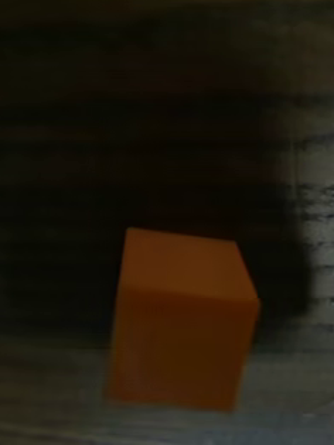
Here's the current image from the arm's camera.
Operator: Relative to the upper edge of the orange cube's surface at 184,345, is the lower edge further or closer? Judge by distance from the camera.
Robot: further
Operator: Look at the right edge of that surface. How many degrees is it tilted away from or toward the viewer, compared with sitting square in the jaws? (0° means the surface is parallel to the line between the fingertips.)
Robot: 5 degrees away
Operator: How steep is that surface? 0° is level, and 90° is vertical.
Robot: 1 degree
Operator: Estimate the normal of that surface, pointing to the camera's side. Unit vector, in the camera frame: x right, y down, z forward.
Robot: (0.05, 0.35, -0.93)
